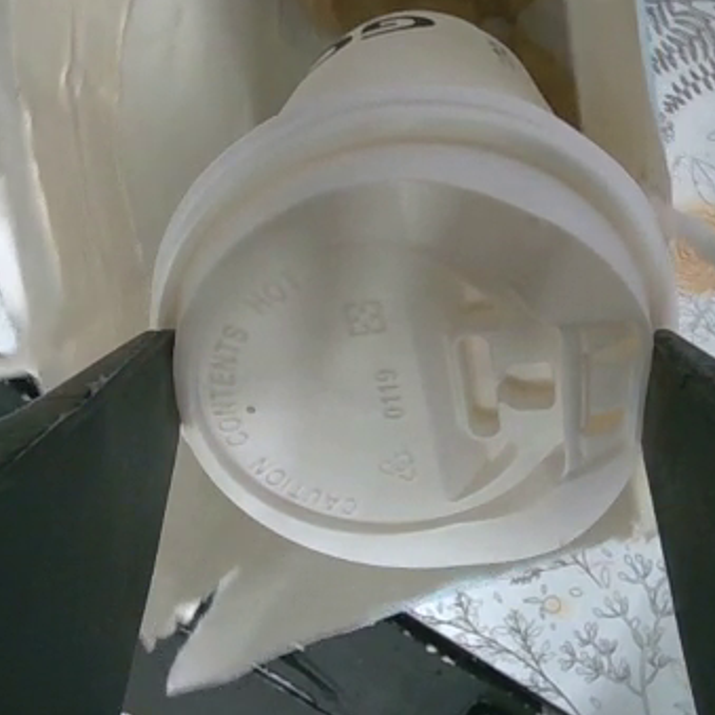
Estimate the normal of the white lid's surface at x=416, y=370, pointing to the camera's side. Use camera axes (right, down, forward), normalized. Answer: (-0.05, 0.44, -0.90)
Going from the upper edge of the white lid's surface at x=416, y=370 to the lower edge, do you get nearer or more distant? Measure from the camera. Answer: More distant
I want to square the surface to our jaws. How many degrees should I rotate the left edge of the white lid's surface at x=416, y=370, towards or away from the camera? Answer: Turn it away from the camera by 1 degree
